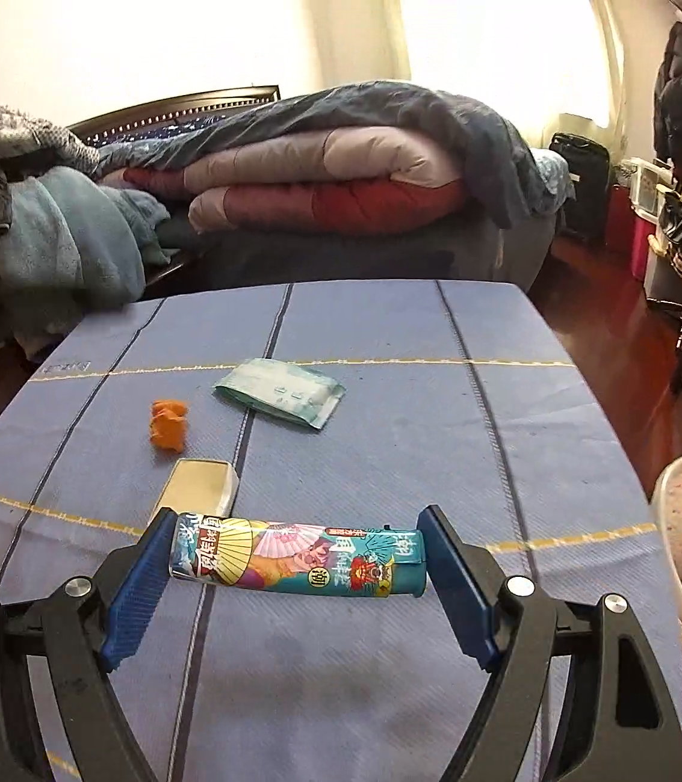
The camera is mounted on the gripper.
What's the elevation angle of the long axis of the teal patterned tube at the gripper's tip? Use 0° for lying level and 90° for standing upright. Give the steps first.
Ends: left (171, 543); right (426, 565)
Axis, right to left (right, down, forward): [-0.99, -0.08, -0.07]
Up: [-0.06, -0.75, -0.66]
Result: 10 degrees.
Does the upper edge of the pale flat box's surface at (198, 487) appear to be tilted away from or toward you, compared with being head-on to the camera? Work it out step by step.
Normal (right, down, forward): [-0.02, -0.76, -0.65]
Result: Away.
